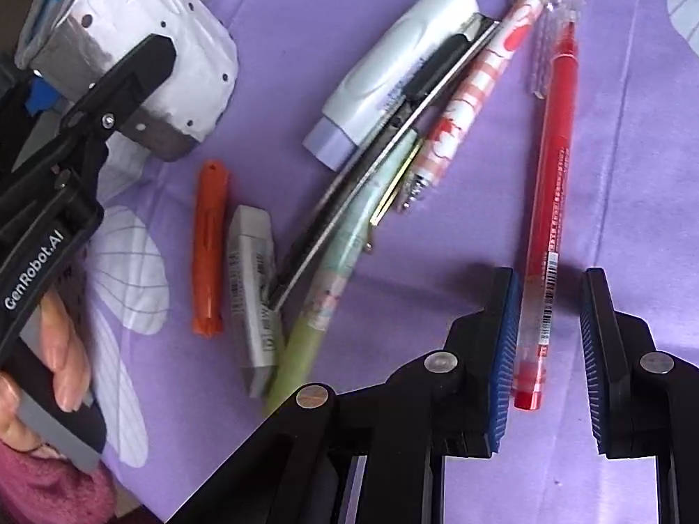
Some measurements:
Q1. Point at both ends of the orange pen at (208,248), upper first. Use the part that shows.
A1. (216,160) and (209,336)

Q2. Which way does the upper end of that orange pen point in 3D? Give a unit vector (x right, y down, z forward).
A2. [0.02, -1.00, 0.03]

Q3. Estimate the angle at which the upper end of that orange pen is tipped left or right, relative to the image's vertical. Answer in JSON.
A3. {"direction": "right", "degrees": 2}

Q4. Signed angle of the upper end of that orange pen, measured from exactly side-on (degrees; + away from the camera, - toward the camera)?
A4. 2

